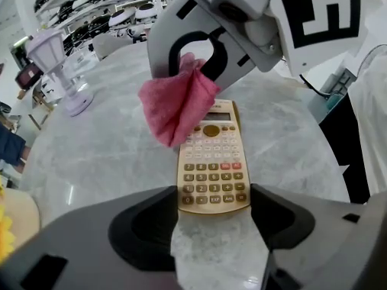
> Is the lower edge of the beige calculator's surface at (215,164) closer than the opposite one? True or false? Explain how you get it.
Normal (right, down, forward): [-0.06, -0.45, -0.89]
Result: true
